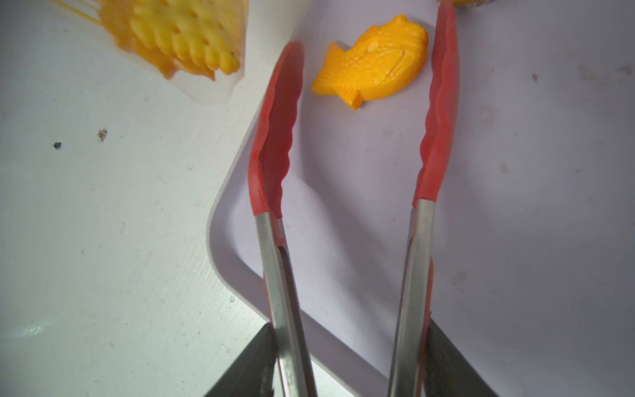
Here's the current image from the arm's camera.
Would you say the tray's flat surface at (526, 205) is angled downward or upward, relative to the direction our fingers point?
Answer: Up
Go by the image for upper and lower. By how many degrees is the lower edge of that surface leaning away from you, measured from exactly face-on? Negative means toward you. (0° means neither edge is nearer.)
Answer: -3
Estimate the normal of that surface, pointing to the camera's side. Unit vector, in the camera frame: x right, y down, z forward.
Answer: x=-0.27, y=-0.07, z=-0.96
